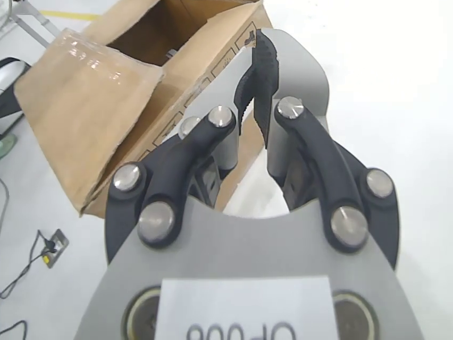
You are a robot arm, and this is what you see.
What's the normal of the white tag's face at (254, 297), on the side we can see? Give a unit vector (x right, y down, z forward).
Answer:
x=-0.08, y=-0.44, z=-0.90
